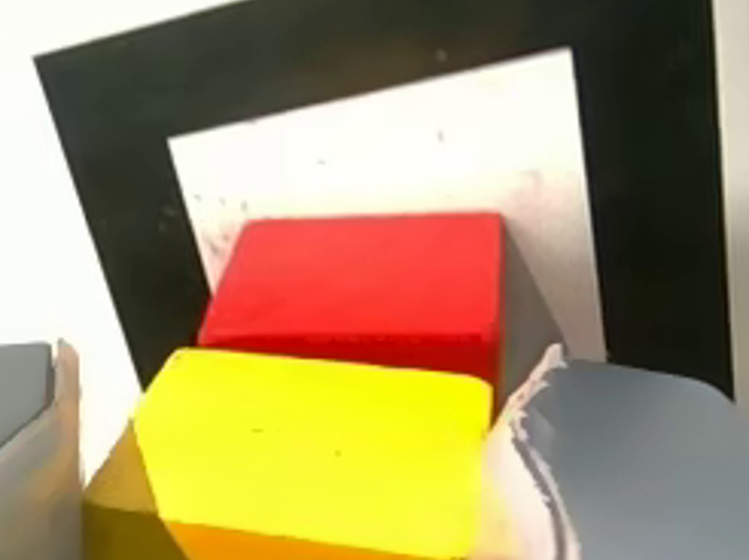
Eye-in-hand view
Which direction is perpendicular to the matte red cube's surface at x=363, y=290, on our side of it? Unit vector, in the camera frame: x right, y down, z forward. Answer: x=-0.06, y=-0.92, z=-0.38
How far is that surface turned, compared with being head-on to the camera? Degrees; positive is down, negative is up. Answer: -67
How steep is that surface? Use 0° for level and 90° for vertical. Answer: 88°
